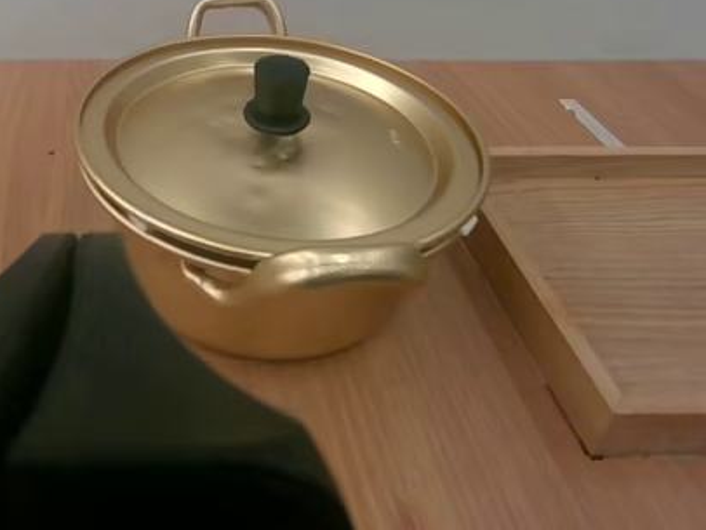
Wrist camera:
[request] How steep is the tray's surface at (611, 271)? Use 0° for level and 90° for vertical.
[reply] 1°
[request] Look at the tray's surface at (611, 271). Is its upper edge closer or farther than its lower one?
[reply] Farther
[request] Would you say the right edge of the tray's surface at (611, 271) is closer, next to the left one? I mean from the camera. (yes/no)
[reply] No
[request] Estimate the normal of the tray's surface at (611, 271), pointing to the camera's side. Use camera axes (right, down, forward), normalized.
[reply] x=0.17, y=-0.72, z=-0.68
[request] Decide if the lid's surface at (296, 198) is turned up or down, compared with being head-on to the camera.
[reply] Up
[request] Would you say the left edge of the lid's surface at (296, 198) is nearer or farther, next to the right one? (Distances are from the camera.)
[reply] Nearer
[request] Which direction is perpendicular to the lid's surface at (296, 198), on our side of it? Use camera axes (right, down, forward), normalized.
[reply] x=0.19, y=-0.73, z=-0.65
